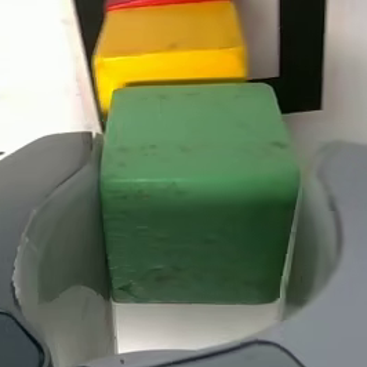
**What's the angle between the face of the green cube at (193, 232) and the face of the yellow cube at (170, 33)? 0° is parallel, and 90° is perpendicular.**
85 deg

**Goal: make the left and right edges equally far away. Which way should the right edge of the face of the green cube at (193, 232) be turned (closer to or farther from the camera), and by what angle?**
turn it closer to the camera by 5 deg

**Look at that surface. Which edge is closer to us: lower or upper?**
the upper edge

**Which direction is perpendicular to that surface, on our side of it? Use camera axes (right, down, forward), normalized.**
x=0.06, y=0.52, z=-0.85

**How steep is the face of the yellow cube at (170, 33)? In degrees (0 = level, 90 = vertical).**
89 deg

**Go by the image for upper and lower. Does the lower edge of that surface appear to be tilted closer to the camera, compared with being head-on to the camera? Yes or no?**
yes

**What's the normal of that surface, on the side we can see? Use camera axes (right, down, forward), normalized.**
x=-0.04, y=-0.80, z=-0.60

